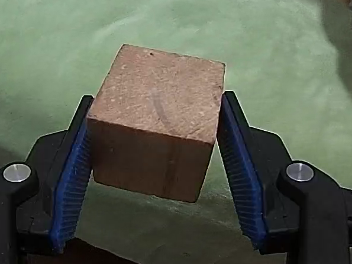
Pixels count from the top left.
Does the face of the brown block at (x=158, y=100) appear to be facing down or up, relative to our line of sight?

Up.

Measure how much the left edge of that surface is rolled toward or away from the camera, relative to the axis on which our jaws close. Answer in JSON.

{"direction": "toward", "degrees": 2}

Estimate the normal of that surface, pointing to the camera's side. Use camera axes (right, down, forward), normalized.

[0.08, -0.56, -0.83]

